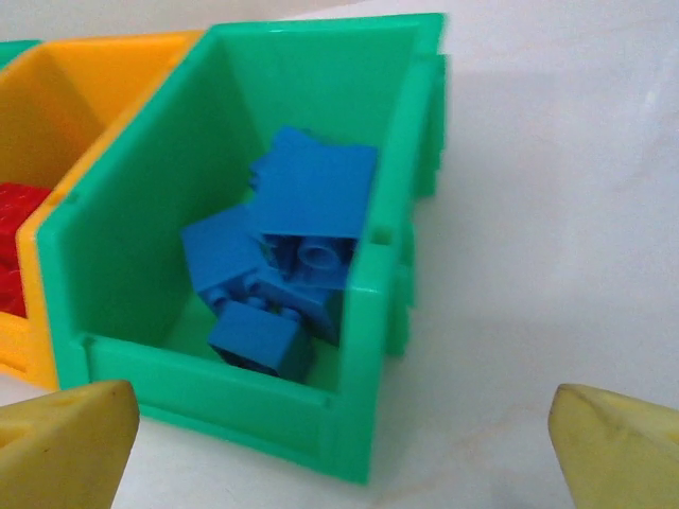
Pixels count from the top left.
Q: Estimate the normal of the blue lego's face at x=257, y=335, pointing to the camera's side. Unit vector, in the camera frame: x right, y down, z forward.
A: [-0.14, -0.58, -0.80]
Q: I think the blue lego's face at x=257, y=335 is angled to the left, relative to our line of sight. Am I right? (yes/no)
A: yes
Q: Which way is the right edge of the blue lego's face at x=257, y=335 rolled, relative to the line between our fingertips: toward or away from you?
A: toward
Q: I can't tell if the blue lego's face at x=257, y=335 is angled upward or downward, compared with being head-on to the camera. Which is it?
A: up
